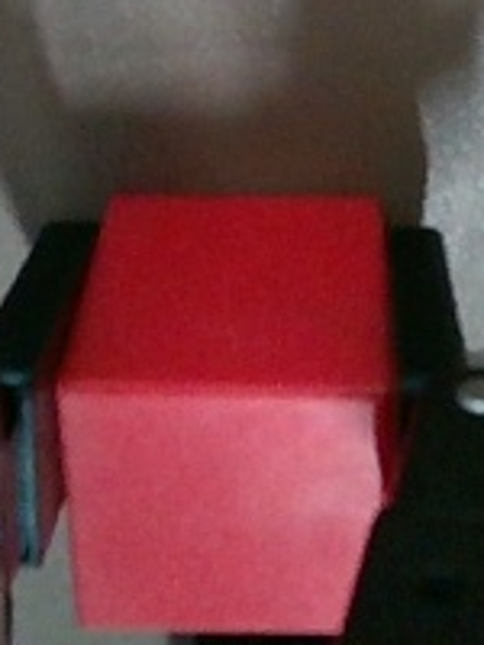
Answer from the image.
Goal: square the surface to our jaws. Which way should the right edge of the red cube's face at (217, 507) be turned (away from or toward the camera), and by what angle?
Turn it 2 degrees toward the camera

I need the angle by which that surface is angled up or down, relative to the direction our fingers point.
11 degrees down

